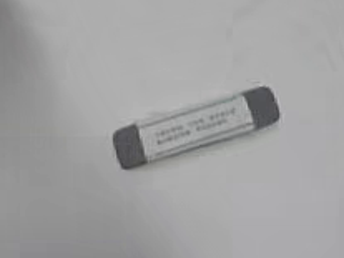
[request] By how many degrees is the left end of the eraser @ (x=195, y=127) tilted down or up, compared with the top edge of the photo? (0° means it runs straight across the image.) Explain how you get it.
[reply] Ends: left (x=115, y=151); right (x=276, y=102)
Result: 17° down
